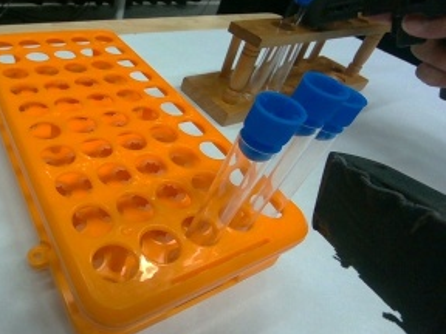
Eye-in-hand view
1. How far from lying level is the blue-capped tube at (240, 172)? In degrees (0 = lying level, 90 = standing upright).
86 degrees
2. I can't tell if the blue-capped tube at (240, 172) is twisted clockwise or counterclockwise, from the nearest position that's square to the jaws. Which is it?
Clockwise
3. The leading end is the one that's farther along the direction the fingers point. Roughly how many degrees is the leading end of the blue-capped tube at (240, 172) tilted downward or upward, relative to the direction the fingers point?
62 degrees downward
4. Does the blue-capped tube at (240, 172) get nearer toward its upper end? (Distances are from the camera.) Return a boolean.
True
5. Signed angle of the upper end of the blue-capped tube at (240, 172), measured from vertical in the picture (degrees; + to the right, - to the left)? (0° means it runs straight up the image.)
31
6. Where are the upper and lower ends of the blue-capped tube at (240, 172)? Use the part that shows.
(286, 96) and (197, 244)
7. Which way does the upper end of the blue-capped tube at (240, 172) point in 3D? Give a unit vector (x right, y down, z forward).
(0.34, -0.66, -0.67)
